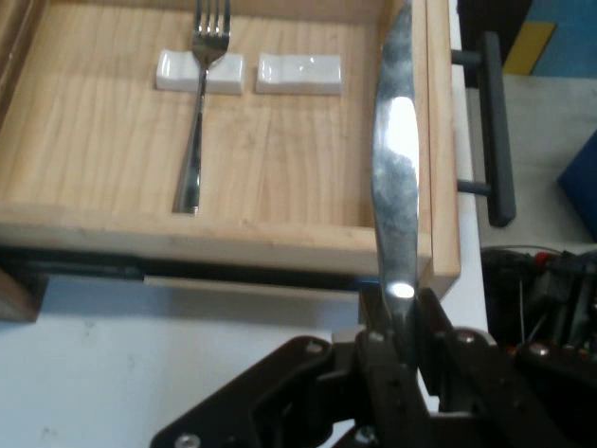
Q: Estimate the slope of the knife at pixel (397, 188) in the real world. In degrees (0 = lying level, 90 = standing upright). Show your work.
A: Ends: lower (400, 366); upper (396, 1)
Axis, upper to lower (right, down, forward): [-0.01, 0.99, -0.12]
Up: [0.04, -0.42, -0.90]
Result: 18 deg
